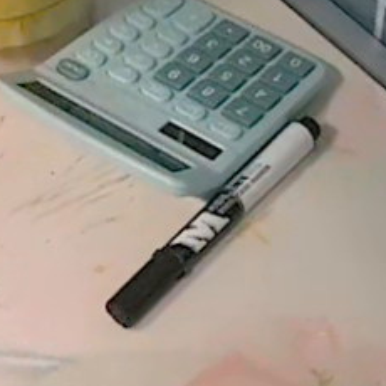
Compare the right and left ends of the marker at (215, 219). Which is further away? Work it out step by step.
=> Ends: left (113, 320); right (315, 120)
Axis, right to left (right, down, forward): x=-0.67, y=0.59, z=-0.45
Result: Right
